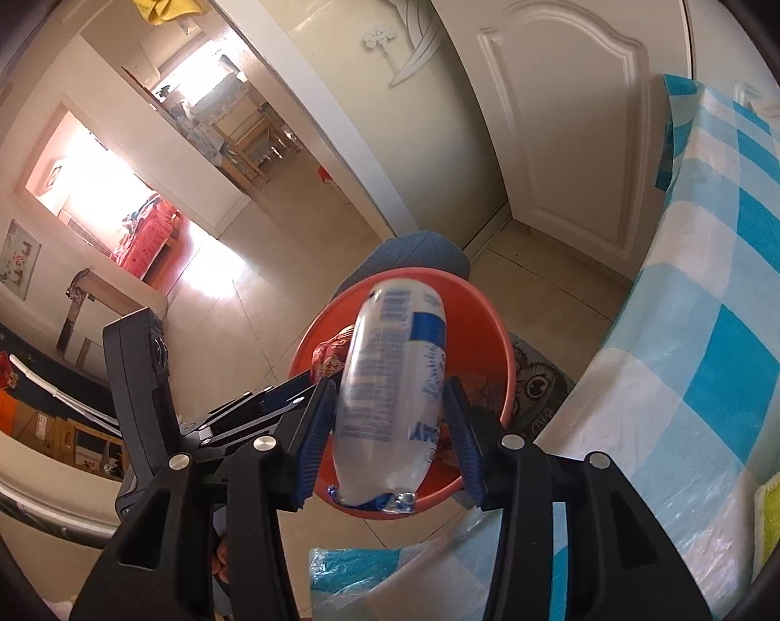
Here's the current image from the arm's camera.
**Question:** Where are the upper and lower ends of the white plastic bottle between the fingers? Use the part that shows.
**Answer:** <408, 279> and <371, 509>

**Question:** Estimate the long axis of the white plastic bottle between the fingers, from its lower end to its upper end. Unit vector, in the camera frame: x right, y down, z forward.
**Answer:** (0.15, -0.88, 0.45)

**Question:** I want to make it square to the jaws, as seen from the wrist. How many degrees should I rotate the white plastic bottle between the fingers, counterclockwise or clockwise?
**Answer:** Turn it counterclockwise by 12°.

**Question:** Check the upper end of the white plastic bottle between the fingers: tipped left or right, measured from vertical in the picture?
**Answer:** Right.

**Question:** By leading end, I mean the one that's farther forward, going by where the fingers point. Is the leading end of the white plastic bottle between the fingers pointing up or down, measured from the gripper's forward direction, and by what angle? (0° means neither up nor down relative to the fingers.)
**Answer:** Up by 48°.

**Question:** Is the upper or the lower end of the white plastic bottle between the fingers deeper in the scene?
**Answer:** The upper end.

